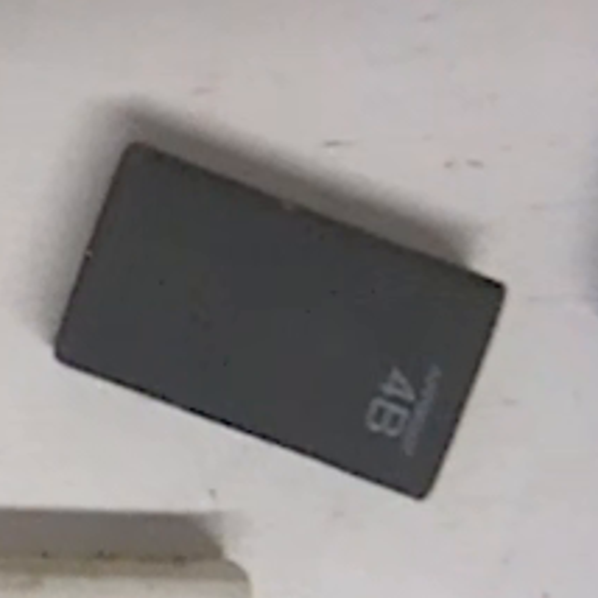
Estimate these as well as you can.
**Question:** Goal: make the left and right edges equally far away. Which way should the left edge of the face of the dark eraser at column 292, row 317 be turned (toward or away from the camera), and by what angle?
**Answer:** turn it away from the camera by 16°

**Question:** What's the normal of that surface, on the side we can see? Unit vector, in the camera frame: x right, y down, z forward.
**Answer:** x=0.27, y=0.13, z=-0.95

